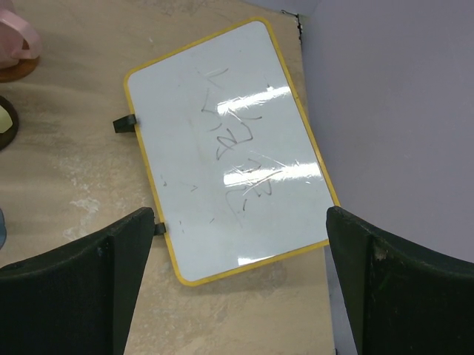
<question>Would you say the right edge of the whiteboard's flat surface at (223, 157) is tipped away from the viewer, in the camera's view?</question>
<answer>nope</answer>
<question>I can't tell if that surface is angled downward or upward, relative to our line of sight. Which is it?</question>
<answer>up</answer>
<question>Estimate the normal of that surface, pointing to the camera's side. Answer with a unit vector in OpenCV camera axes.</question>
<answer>(-0.20, -0.12, -0.97)</answer>
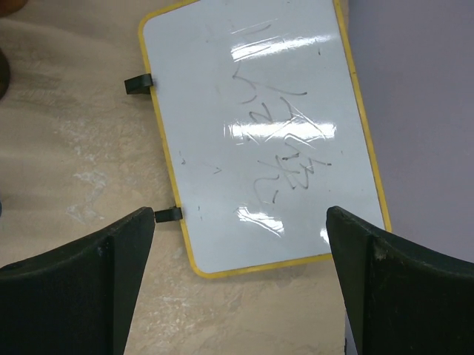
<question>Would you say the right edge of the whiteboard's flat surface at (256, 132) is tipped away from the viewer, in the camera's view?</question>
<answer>nope</answer>
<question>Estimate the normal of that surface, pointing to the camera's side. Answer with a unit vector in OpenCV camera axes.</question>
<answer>(-0.21, 0.03, -0.98)</answer>
